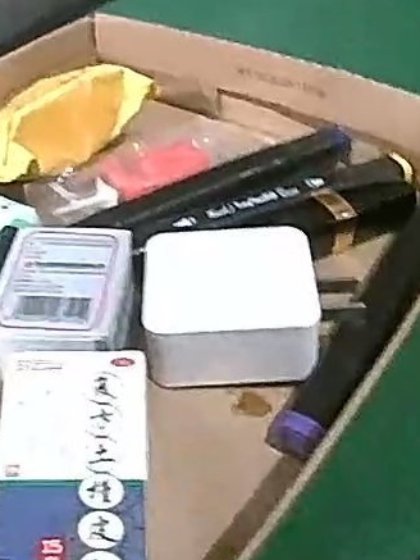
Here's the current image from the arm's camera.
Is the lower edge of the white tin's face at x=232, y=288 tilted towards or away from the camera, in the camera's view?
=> Towards.
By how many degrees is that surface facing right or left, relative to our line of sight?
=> Right by 2°.
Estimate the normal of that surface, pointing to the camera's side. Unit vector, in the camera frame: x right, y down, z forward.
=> x=0.00, y=-0.73, z=-0.68
